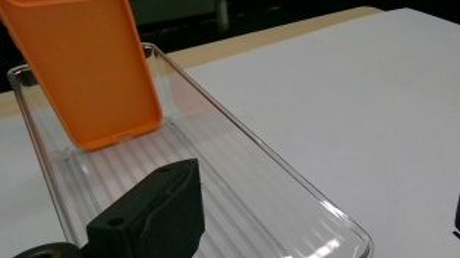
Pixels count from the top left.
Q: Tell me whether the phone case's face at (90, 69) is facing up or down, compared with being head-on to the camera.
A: Down.
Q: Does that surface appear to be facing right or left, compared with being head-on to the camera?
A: Right.
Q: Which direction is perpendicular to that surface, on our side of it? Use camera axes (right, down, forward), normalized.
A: (0.44, 0.38, -0.81)
